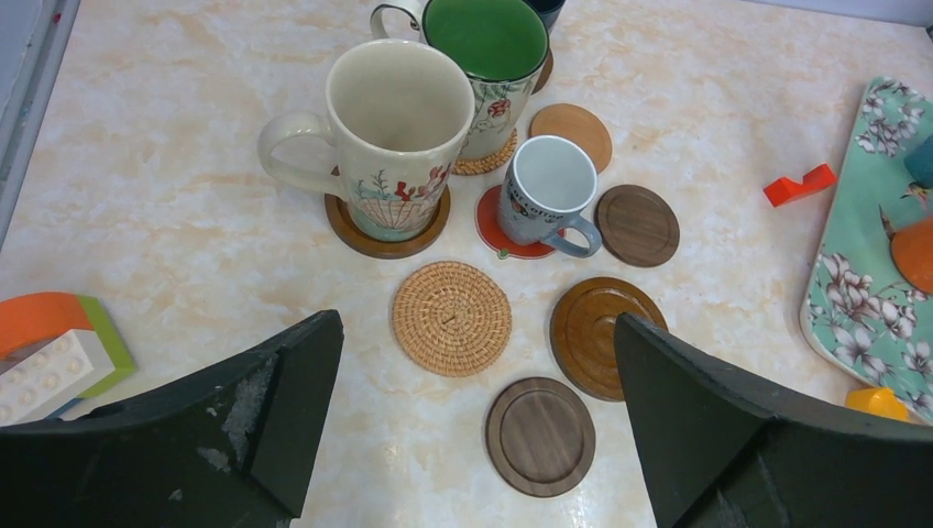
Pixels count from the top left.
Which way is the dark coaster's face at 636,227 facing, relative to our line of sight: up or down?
Up.

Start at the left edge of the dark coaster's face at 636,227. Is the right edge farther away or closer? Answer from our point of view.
Farther away.

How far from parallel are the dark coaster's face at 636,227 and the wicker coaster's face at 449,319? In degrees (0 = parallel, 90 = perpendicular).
1°.

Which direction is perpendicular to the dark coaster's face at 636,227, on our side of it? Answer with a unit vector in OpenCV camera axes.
[0.19, -0.37, -0.91]

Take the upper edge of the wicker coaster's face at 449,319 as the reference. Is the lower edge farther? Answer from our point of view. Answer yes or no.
No.

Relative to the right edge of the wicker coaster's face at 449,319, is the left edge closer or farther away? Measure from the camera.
Closer.

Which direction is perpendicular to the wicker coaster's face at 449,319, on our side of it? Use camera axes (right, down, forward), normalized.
[0.21, -0.37, -0.90]

